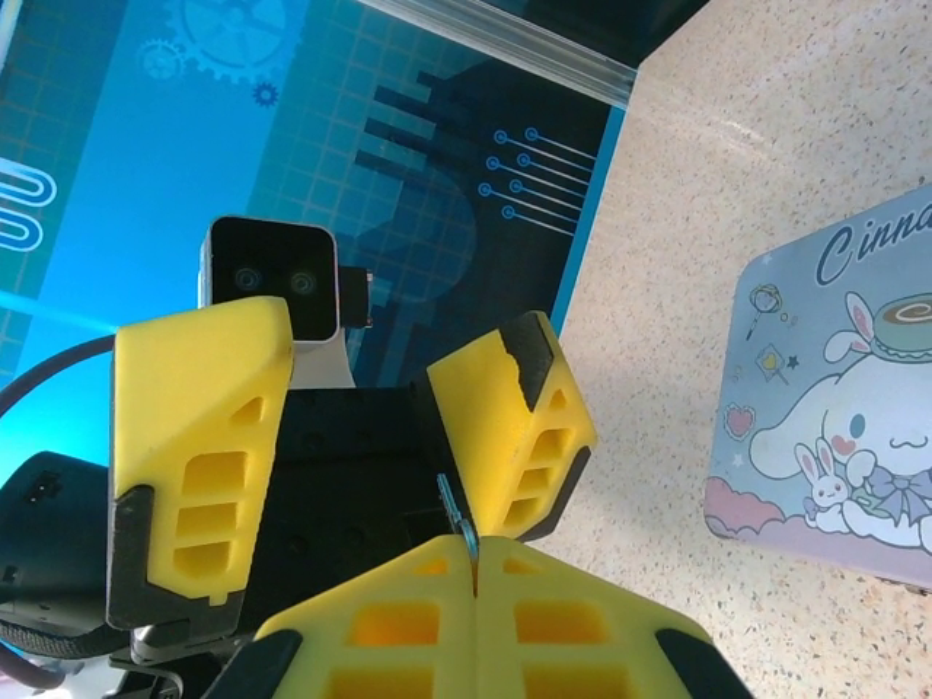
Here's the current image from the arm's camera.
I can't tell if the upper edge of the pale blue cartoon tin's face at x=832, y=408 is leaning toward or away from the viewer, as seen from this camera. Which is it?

away

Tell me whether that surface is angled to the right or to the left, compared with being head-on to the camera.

left

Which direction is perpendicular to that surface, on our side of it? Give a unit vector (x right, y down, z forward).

[-0.94, -0.28, -0.20]

